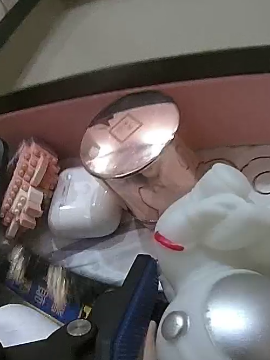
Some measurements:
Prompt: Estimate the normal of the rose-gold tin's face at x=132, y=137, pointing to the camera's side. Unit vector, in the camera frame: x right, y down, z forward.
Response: (-0.42, -0.49, -0.77)

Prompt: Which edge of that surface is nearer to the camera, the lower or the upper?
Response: lower

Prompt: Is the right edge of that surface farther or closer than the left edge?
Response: closer

